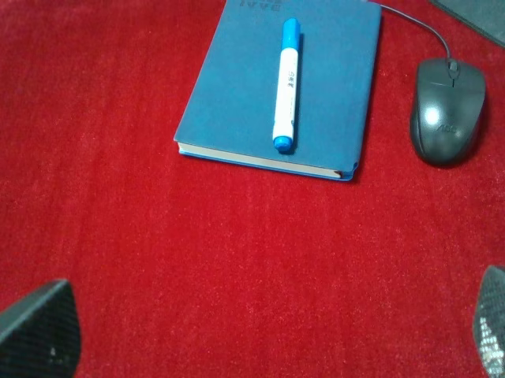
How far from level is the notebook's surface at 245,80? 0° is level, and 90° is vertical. 2 degrees
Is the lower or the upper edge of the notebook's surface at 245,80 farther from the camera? upper
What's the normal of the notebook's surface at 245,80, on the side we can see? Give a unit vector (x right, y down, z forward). x=-0.03, y=-0.50, z=-0.87
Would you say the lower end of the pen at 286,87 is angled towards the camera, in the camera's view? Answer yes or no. yes
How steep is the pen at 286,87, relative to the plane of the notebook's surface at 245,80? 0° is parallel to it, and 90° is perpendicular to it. 0 degrees
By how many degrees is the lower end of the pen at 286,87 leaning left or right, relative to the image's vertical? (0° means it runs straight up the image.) left by 4 degrees
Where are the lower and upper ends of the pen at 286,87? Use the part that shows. 281,151 and 292,18
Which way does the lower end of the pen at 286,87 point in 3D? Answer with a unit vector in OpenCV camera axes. x=-0.09, y=0.86, z=-0.50
